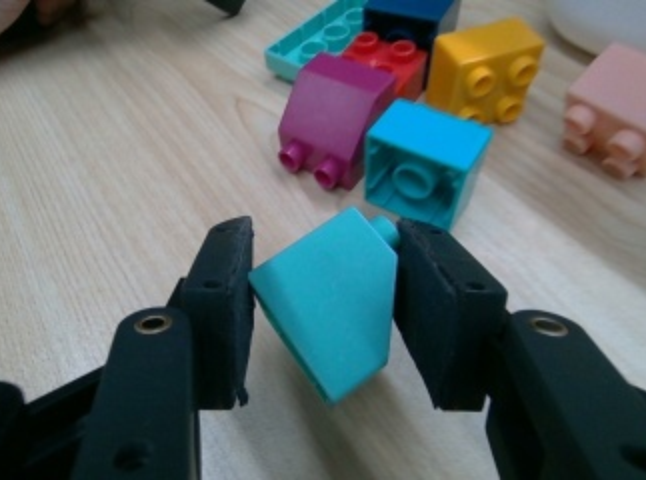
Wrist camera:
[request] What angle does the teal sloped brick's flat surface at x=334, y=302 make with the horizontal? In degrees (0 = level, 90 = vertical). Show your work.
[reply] Normal (right, down, forward): x=0.04, y=-0.34, z=-0.94
Up: x=-0.05, y=-0.58, z=-0.82
Result: 16°.
